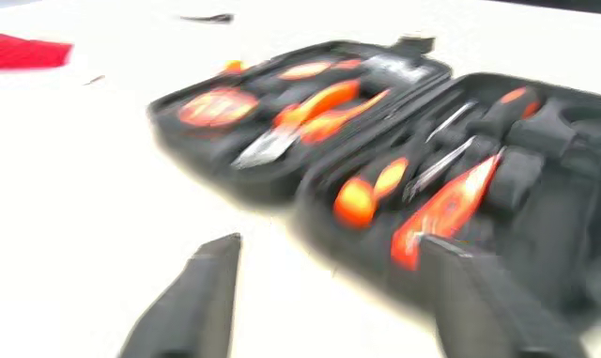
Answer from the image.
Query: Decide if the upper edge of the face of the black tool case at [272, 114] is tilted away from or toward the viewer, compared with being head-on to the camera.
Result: Away from the viewer
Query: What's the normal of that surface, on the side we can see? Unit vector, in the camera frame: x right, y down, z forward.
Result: [0.02, -0.83, -0.56]
